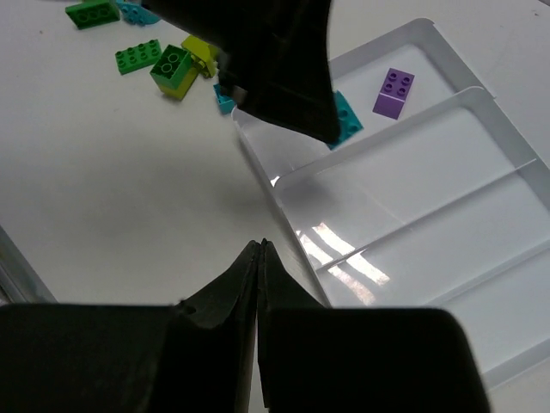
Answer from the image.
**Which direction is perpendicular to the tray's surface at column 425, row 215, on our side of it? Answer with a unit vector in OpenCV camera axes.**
(-0.09, -0.30, -0.95)

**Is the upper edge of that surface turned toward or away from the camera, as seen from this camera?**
away

